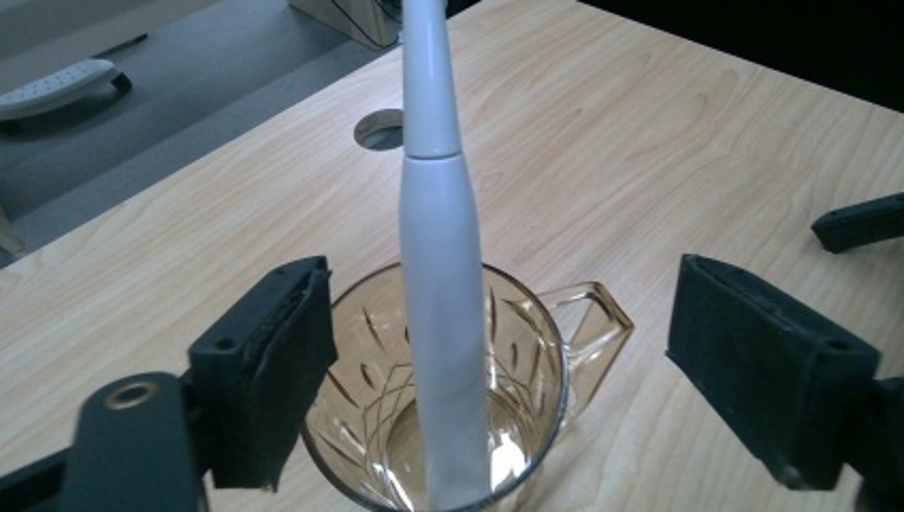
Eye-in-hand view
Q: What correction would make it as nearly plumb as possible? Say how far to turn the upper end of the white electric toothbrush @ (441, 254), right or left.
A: Turn it 6° left
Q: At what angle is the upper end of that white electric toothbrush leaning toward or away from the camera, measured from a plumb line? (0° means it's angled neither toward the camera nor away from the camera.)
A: 31° away
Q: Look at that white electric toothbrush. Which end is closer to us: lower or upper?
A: Upper
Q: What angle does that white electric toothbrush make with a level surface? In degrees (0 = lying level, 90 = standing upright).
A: 59°
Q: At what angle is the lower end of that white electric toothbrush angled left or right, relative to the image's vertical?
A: 5° right
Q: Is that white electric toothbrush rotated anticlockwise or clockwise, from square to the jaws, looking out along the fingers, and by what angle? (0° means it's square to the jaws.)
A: 4° anticlockwise
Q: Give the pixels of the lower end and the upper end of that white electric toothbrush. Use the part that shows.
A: (462, 507) and (419, 0)
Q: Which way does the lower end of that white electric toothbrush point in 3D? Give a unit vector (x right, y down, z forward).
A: x=0.07, y=0.92, z=0.38
